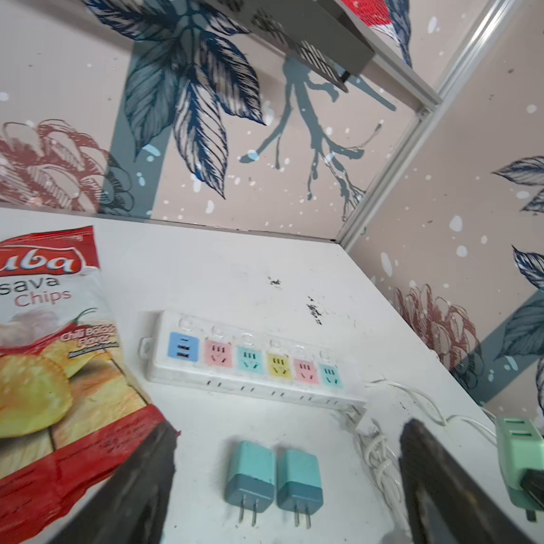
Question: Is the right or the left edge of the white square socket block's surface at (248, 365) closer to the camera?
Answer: left

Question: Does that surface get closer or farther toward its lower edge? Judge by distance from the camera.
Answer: closer

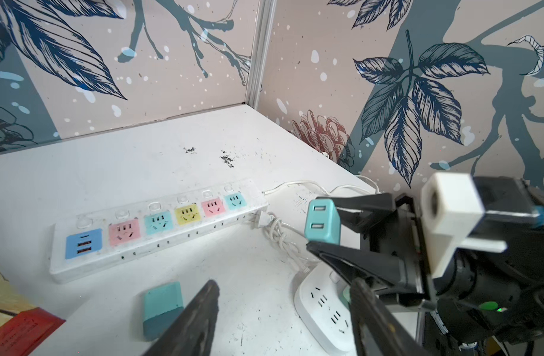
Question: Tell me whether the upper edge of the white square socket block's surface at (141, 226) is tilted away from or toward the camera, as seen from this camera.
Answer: away

